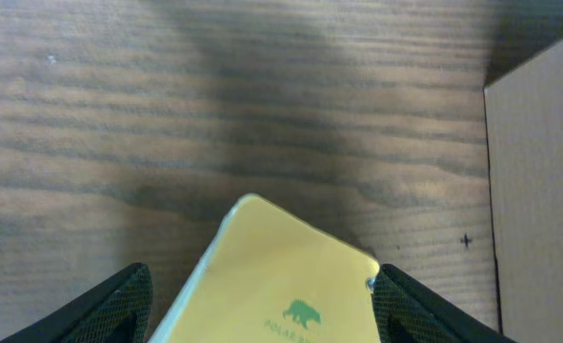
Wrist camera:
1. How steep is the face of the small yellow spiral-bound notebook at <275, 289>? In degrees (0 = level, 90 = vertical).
1 degree.
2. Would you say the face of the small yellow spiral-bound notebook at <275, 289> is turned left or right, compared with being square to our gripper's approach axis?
Right.
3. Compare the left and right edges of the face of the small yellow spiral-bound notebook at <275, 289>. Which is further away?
The right edge.
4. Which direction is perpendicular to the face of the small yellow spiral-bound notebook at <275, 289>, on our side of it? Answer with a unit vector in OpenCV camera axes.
[0.18, -0.26, -0.95]
